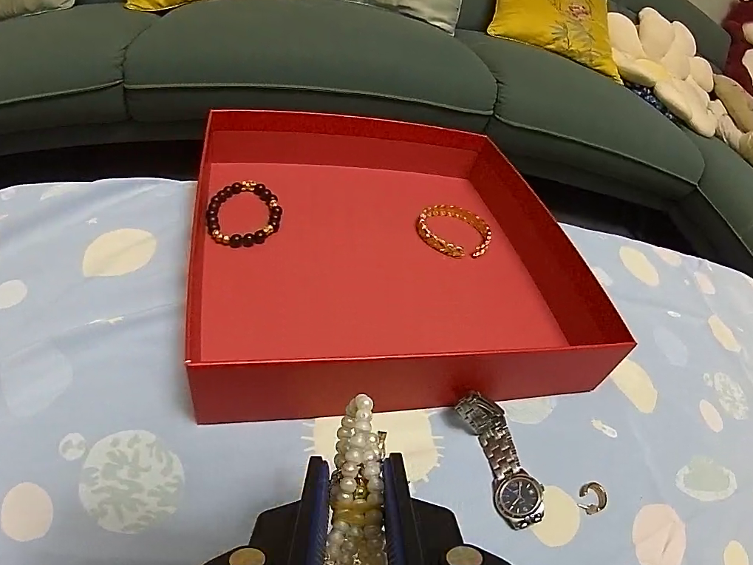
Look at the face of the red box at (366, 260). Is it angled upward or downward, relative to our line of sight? up
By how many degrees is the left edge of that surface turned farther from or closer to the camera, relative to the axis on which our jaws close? closer by 11°
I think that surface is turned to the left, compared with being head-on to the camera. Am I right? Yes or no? no
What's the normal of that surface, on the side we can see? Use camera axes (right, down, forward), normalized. [0.23, -0.70, -0.68]
